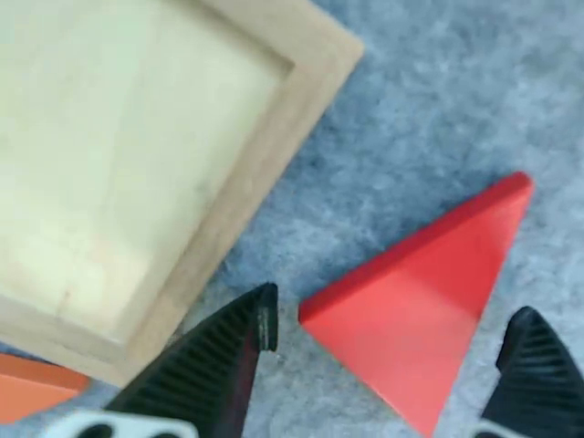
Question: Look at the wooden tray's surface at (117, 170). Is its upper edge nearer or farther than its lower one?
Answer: nearer

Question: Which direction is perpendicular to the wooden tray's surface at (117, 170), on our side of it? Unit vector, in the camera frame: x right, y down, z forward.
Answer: [-0.06, 0.49, -0.87]

